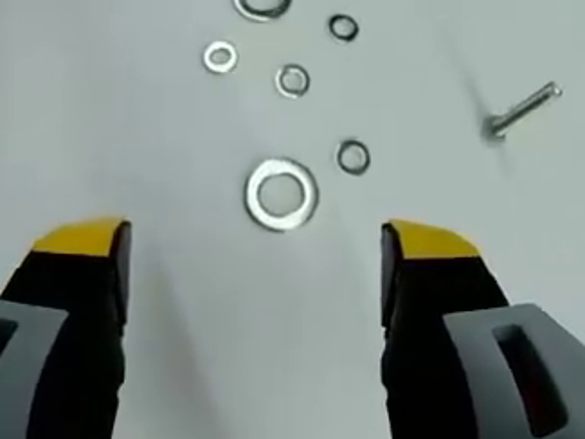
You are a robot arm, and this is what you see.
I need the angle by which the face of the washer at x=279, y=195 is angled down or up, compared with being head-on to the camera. up by 8 degrees
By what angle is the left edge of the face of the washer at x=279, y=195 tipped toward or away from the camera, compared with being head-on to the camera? toward by 4 degrees
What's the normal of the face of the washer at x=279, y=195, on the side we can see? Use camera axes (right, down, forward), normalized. x=0.10, y=-0.08, z=-0.99
